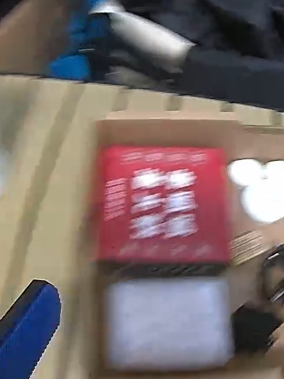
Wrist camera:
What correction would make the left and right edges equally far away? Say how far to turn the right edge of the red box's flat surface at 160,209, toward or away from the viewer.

turn it toward the viewer by 3 degrees

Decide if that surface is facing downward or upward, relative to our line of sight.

upward

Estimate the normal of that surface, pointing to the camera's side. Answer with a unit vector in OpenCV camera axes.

(0.00, -0.47, -0.88)

